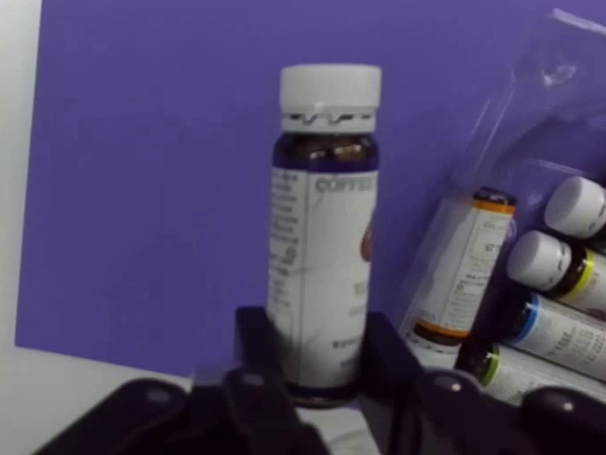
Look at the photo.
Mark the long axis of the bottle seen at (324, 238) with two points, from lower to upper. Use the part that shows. (316, 406) and (333, 64)
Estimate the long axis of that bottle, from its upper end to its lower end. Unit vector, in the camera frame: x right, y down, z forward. x=-0.03, y=0.98, z=0.20
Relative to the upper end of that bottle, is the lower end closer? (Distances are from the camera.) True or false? false
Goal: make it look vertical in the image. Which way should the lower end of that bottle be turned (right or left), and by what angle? turn it right by 3 degrees
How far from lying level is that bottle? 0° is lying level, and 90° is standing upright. 3 degrees
